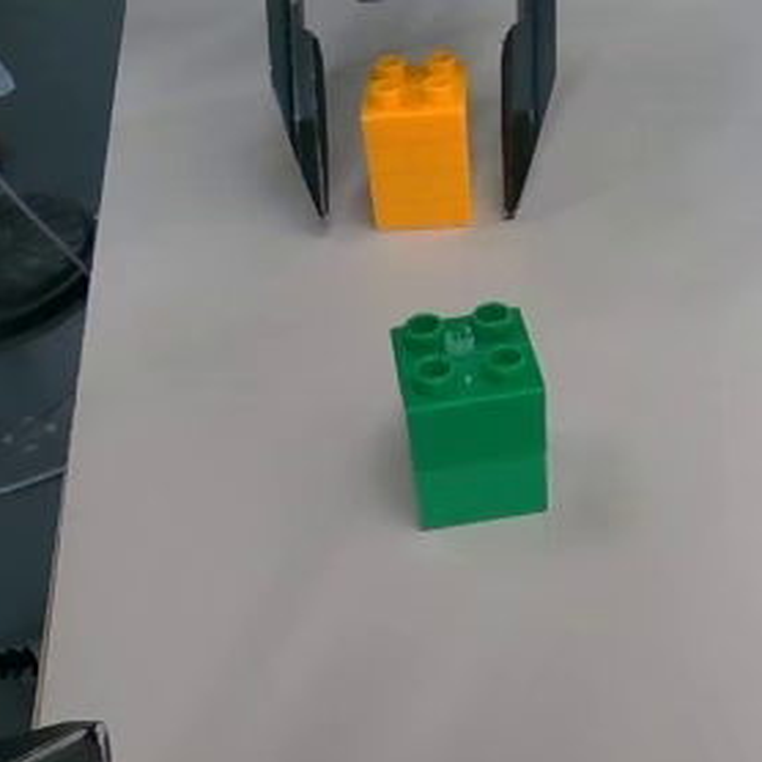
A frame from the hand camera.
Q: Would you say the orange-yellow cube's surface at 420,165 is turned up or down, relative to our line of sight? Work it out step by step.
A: Normal (right, down, forward): x=-0.09, y=0.64, z=-0.76
Result: down
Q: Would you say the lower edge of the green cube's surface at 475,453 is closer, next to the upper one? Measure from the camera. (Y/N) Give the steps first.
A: Normal (right, down, forward): x=0.10, y=0.58, z=-0.81
Result: N
